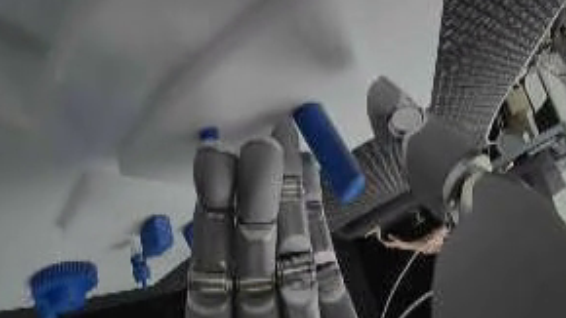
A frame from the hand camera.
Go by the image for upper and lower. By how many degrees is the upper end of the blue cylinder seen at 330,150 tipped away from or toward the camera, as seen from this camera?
30 degrees away from the camera
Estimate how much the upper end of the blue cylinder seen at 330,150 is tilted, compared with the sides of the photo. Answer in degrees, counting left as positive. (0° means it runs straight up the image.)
29
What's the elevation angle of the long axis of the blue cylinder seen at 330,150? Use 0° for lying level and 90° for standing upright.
77 degrees
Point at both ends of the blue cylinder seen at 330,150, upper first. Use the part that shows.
304,102 and 356,197
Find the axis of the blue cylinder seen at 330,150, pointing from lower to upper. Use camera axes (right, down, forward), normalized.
(-0.42, -0.73, 0.55)
